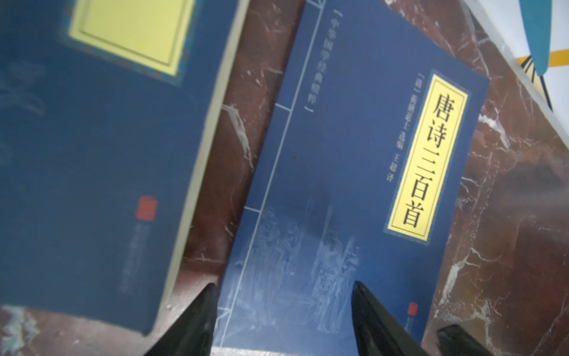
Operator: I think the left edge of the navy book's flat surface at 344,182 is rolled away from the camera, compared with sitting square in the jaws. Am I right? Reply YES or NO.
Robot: NO
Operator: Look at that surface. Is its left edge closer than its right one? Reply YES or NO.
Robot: YES
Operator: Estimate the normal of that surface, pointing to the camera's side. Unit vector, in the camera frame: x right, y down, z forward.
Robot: [0.26, 0.11, -0.96]
